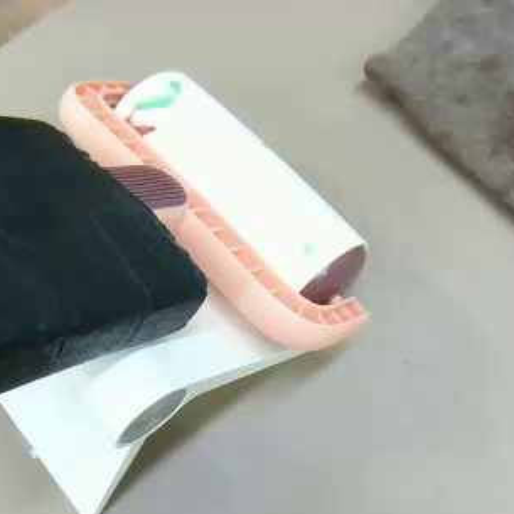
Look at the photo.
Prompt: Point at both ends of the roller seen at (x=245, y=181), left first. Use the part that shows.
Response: (x=137, y=82) and (x=347, y=286)

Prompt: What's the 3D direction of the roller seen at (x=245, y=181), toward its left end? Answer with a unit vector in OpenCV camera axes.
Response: x=-0.66, y=-0.70, z=0.27

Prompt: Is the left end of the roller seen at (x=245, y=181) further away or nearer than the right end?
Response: further away

